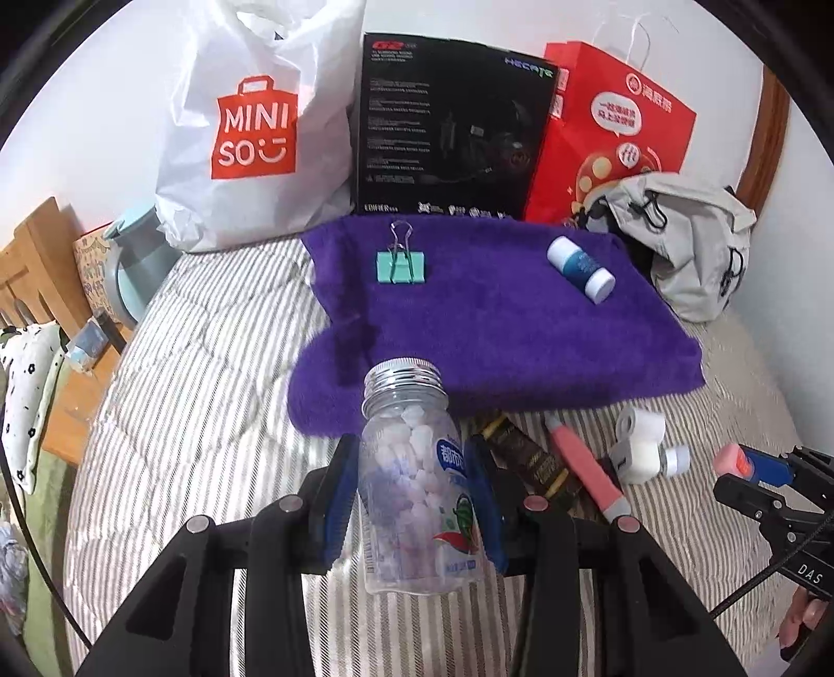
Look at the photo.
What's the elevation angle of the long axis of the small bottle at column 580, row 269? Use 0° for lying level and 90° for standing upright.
1 degree
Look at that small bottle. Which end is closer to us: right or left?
right
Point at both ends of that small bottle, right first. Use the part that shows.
column 609, row 295 and column 550, row 244
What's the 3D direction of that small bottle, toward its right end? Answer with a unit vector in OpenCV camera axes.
(0.48, 0.68, -0.55)
